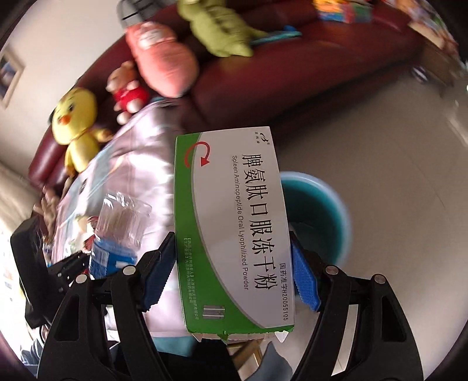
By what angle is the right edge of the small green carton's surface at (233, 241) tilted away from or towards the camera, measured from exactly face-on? 7 deg towards
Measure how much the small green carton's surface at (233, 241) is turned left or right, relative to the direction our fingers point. 9 deg left
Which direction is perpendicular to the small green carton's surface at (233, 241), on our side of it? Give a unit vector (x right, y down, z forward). [-0.12, -0.33, -0.94]
